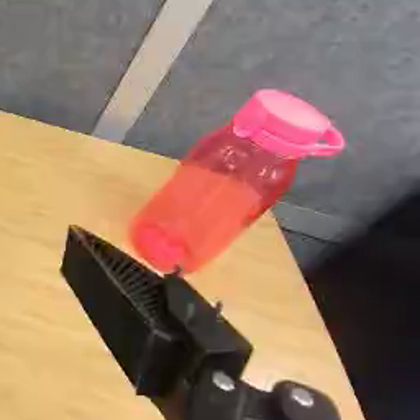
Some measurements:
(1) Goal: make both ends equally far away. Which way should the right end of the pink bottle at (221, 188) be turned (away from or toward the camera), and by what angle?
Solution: Turn it away from the camera by 28°.
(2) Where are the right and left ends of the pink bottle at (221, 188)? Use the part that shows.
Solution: (306, 102) and (146, 261)
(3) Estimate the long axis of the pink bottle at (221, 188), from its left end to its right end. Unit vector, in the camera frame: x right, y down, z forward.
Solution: (0.57, -0.66, -0.49)
